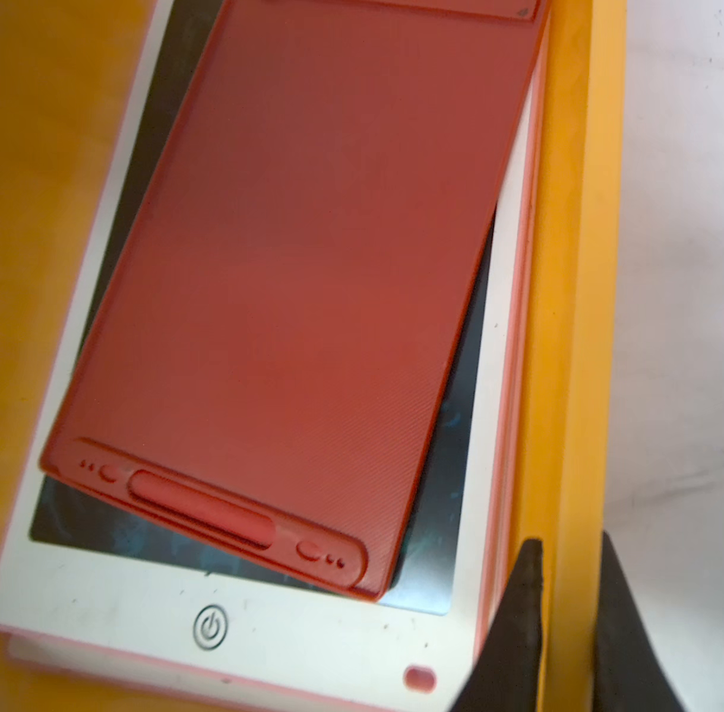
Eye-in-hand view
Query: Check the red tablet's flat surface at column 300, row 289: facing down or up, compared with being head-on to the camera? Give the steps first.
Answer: Normal (right, down, forward): [-0.51, -0.14, -0.85]
Result: Up.
